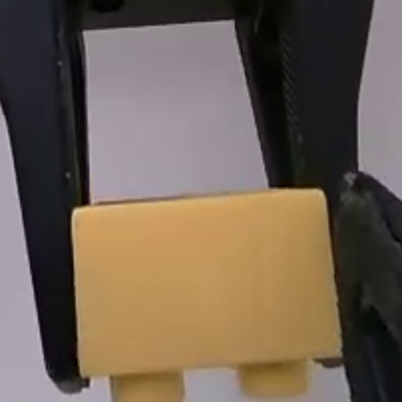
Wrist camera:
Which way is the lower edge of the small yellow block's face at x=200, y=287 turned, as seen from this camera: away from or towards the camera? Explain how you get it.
Normal (right, down, forward): (0.07, 0.08, -0.99)
Result: away from the camera

